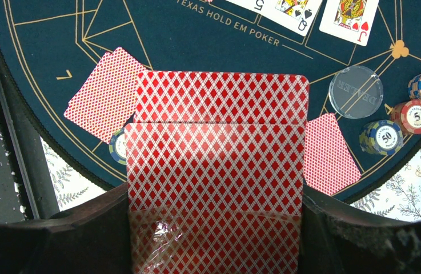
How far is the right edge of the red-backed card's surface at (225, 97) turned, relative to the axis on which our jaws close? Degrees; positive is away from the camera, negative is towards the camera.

-3

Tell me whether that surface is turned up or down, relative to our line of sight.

up

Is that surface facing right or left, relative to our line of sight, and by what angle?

left by 1 deg

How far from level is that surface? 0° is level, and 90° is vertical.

8 deg

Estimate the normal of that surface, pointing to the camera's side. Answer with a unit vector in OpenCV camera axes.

[-0.07, -0.10, -0.99]

